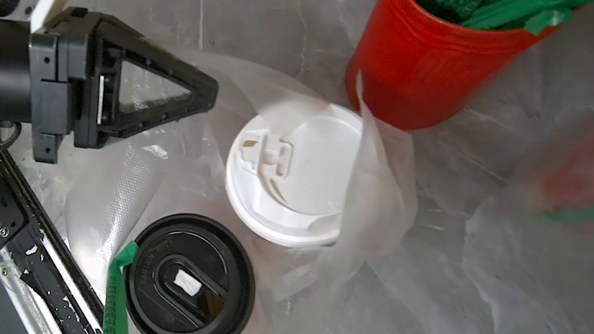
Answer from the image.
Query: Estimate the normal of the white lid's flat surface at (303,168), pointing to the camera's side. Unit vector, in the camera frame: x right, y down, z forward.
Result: (0.13, -0.31, -0.94)
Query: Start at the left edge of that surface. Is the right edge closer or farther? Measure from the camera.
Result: farther
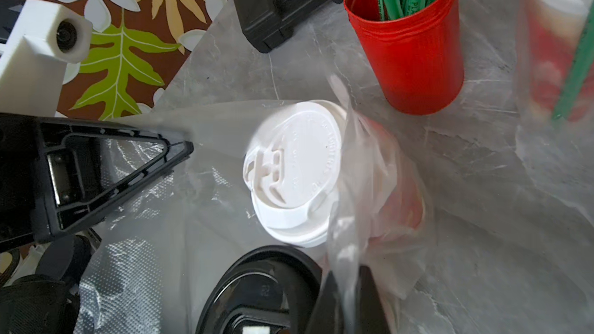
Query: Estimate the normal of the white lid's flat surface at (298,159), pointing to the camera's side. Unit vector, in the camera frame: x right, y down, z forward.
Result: (-0.53, -0.26, -0.81)
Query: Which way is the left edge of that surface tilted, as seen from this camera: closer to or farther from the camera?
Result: farther
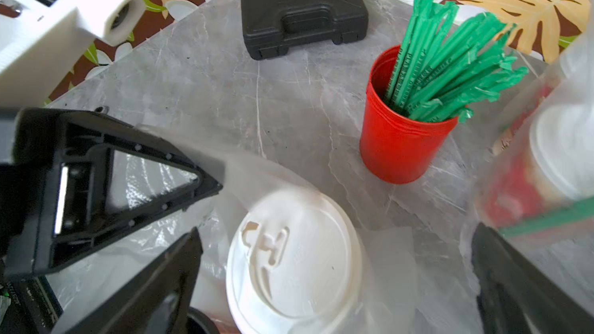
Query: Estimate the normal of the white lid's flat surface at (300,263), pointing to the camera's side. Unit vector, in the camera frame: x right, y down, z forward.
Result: (0.00, -0.34, -0.94)
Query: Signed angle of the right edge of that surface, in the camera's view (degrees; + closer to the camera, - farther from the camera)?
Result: -1
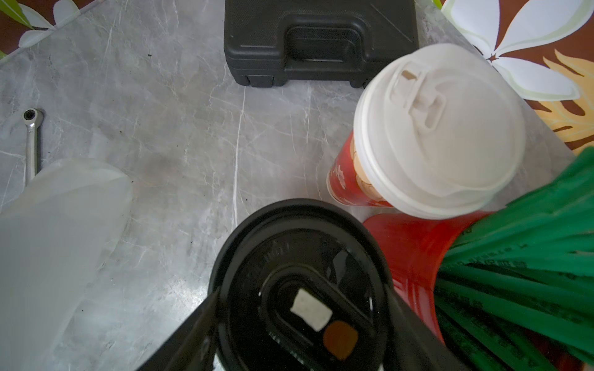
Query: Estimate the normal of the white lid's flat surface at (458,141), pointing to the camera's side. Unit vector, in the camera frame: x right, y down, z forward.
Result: (0.08, -0.20, -0.98)
